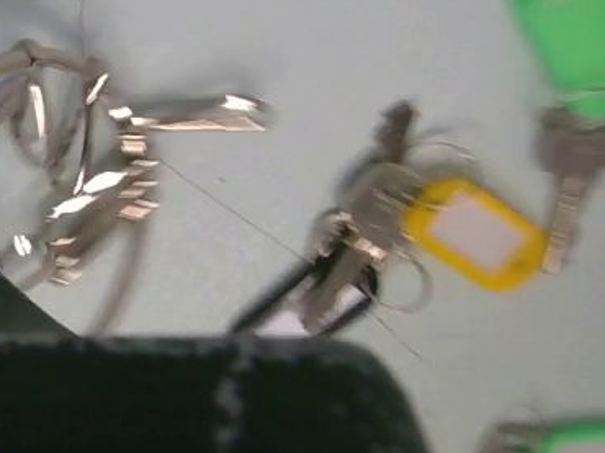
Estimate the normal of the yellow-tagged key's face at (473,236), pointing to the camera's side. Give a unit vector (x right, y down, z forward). [0.48, 0.47, -0.74]
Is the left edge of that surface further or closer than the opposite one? closer
